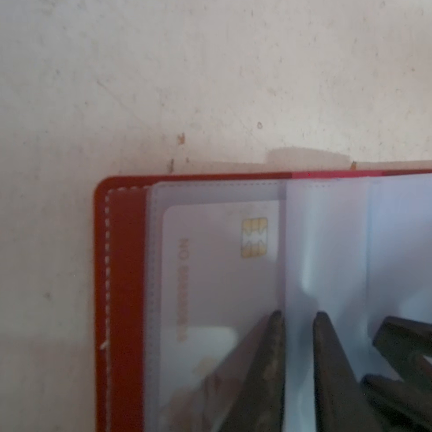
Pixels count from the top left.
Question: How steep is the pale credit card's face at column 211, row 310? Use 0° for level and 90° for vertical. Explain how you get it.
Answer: Normal (right, down, forward): [0.18, 0.17, -0.97]
Up: [0.20, 0.16, -0.97]
Result: 1 degree

